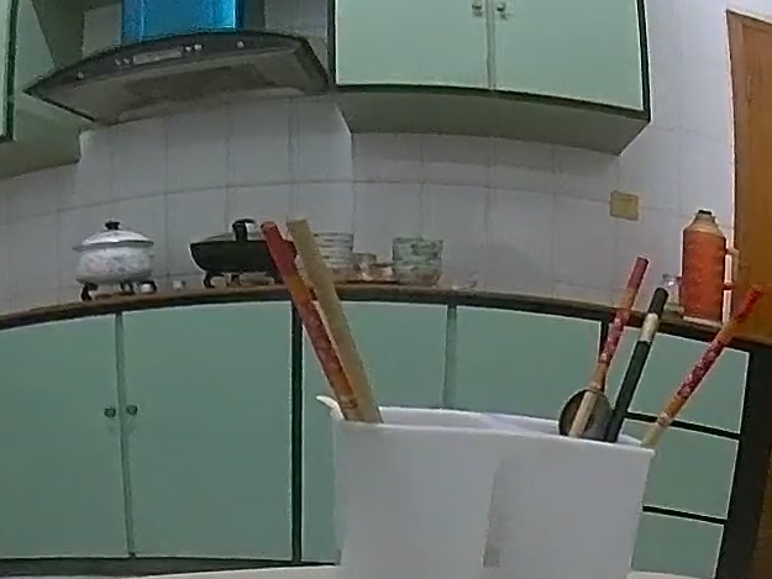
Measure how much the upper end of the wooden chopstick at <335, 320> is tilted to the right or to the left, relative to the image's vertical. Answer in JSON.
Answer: {"direction": "left", "degrees": 22}
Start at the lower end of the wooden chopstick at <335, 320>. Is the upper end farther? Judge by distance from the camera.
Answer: no
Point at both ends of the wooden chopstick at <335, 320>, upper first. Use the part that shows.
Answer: <293, 219> and <375, 423>
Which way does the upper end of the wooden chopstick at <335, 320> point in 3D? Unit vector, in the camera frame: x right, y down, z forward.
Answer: (-0.28, -0.89, -0.35)
